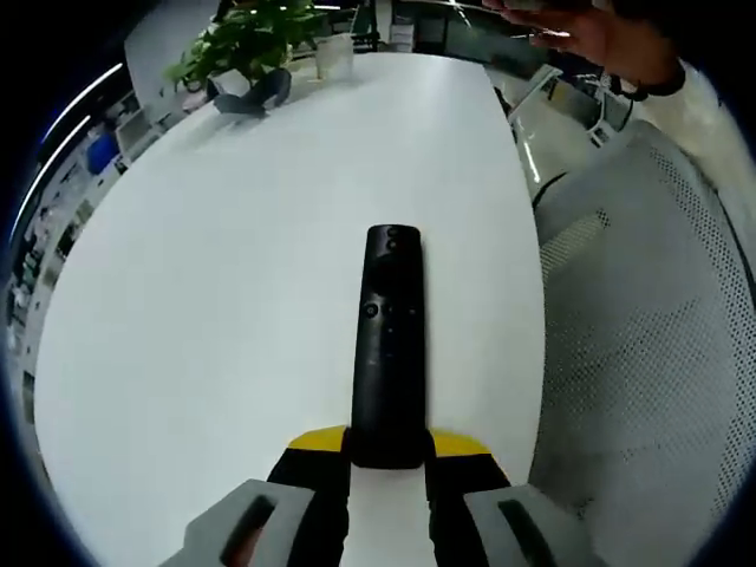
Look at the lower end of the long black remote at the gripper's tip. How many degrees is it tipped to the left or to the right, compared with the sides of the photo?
Left by 3°.
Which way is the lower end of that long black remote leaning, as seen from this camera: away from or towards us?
Towards.
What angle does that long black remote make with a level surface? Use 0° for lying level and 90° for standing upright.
5°.
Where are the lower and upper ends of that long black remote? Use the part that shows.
<385, 469> and <397, 225>
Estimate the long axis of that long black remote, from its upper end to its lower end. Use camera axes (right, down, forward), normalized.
(-0.07, 0.90, -0.42)
